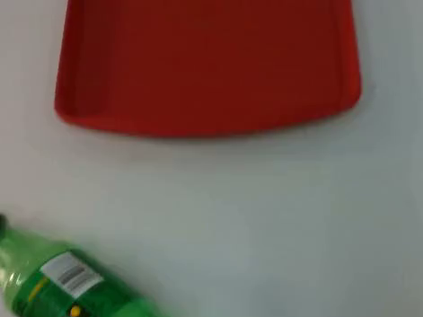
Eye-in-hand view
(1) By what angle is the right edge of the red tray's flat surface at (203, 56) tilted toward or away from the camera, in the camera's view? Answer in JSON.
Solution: {"direction": "toward", "degrees": 13}
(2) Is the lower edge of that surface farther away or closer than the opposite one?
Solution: Closer
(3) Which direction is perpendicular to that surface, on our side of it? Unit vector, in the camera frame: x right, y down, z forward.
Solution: (-0.17, -0.49, -0.85)
